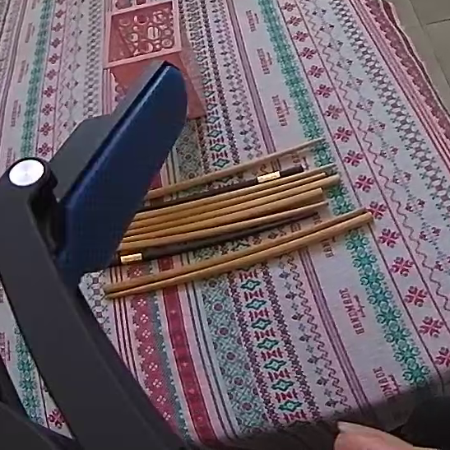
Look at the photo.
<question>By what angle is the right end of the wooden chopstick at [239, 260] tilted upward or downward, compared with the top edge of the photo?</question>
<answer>17 deg upward</answer>
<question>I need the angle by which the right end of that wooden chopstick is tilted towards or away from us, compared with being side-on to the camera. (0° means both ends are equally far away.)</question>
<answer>8 deg towards us</answer>
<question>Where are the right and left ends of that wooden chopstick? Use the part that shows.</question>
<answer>[371, 212] and [104, 292]</answer>
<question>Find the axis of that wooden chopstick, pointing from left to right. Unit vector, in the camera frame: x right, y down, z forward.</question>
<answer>x=0.94, y=-0.33, z=-0.12</answer>
